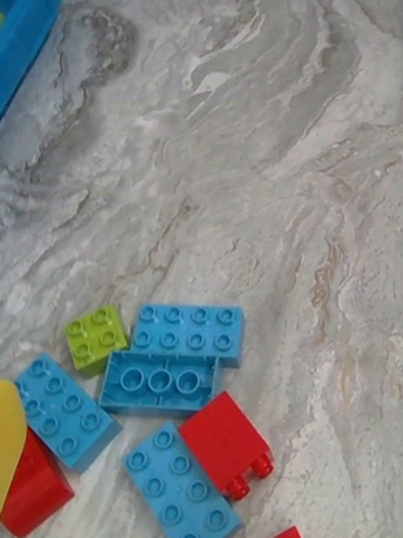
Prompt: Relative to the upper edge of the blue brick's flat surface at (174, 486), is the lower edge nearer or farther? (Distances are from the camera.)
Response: nearer

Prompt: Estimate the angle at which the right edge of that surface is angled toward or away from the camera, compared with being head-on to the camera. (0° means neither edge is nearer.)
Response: 14 degrees toward

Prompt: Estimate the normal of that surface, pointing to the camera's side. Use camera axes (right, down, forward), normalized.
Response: [-0.20, -0.48, -0.86]

